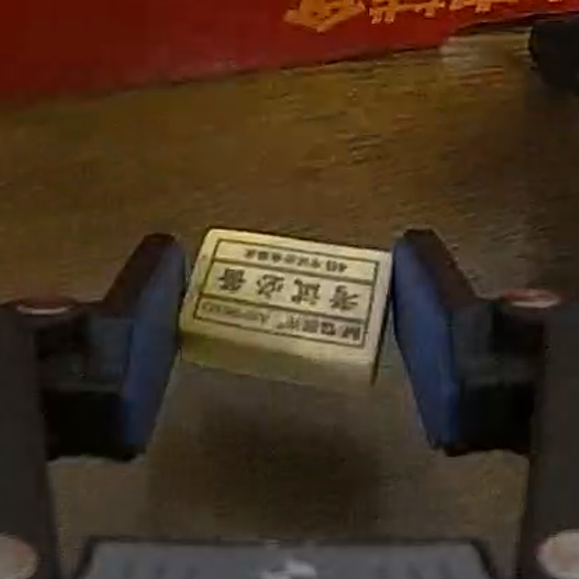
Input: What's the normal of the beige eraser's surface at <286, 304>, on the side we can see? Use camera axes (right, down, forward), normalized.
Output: [-0.08, -0.58, -0.81]
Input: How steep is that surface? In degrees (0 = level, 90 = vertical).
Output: 10 degrees.
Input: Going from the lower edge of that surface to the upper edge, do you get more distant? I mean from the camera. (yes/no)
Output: Yes.
